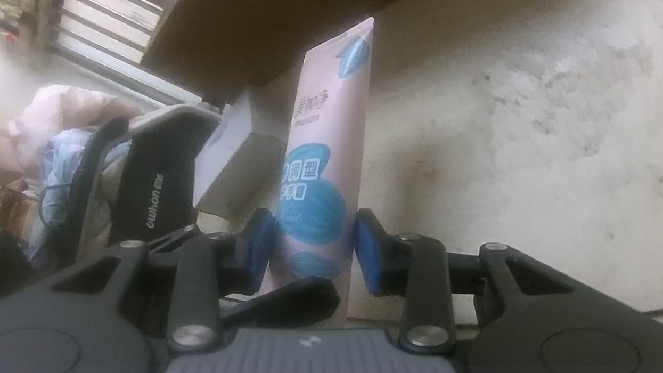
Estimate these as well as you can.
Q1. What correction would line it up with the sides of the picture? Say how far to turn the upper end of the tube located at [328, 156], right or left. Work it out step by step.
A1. Ends: upper [346, 14]; lower [307, 298]
Result: turn it left by 8 degrees

